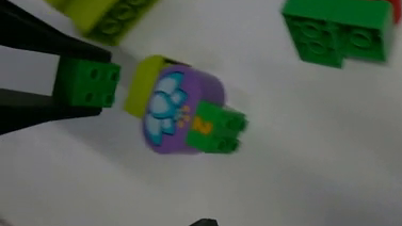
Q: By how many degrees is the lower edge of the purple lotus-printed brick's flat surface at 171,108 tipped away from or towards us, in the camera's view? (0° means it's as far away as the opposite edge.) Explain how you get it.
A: Normal (right, down, forward): (-0.59, -0.10, -0.80)
Result: 8 degrees towards
